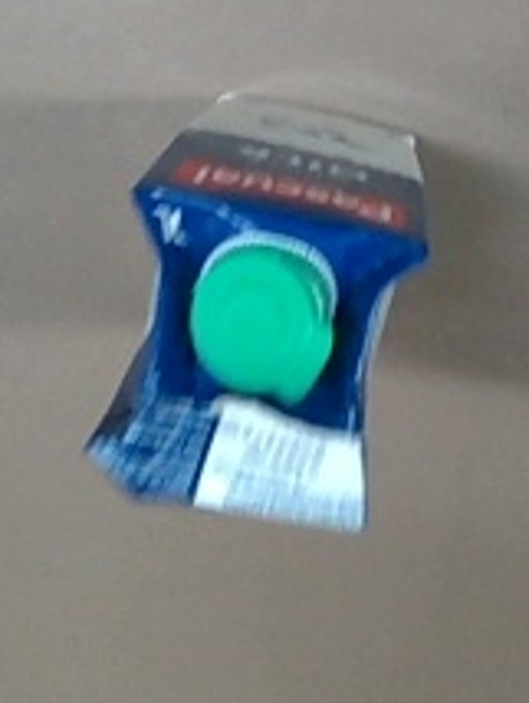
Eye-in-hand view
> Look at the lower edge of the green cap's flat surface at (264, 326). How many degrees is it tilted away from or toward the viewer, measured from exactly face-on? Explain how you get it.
Normal (right, down, forward): [-0.12, 0.18, -0.98]
Result: 9° away
